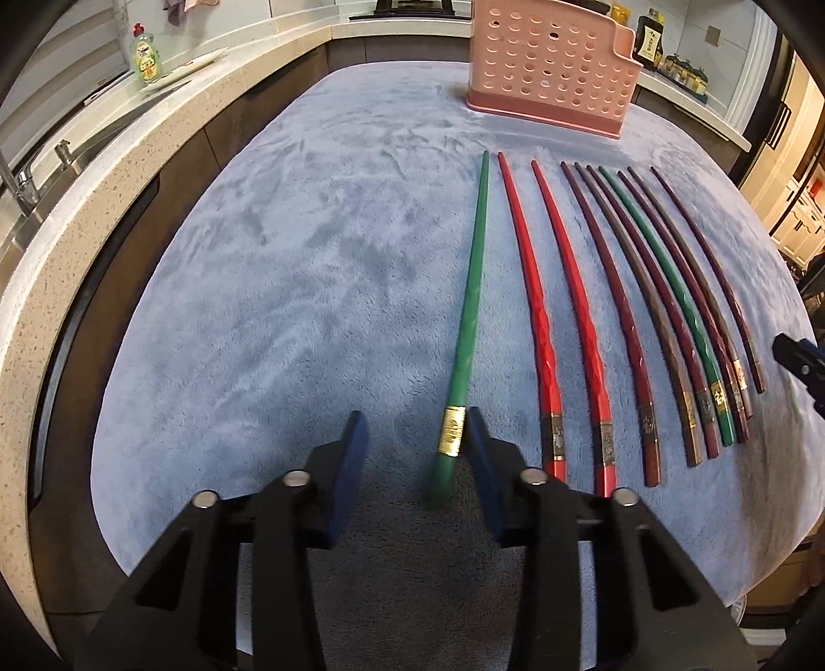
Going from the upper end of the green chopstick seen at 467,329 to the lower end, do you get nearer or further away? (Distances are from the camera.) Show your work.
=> Ends: lower 437,506; upper 486,151
Axis, upper to lower (right, down, forward): (-0.20, 0.87, -0.46)
Result: Nearer.
